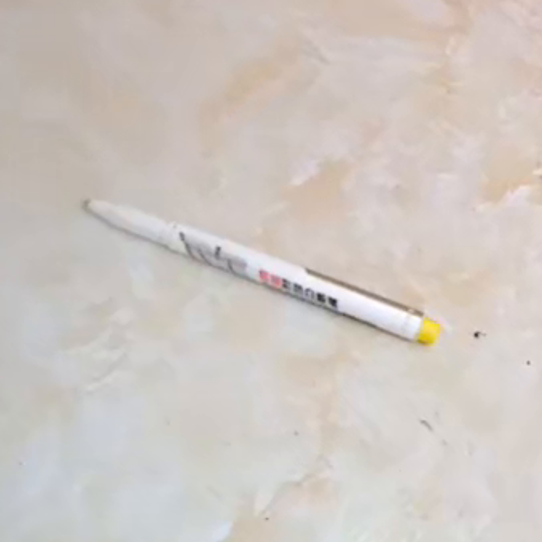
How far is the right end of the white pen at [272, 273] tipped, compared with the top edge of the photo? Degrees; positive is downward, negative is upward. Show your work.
Ends: right [440, 335]; left [85, 204]
Result: 20

